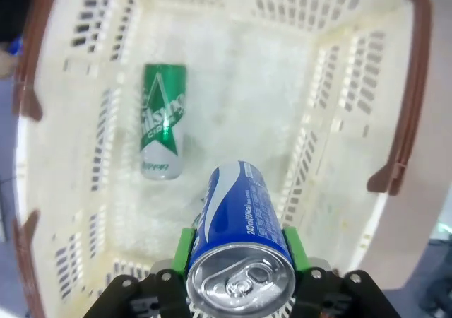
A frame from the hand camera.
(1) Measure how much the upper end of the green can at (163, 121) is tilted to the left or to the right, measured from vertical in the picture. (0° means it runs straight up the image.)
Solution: Right by 2 degrees.
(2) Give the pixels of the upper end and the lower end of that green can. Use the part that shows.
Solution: (166, 64) and (161, 179)
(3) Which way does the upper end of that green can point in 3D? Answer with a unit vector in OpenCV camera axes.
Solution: [0.07, -0.98, -0.18]
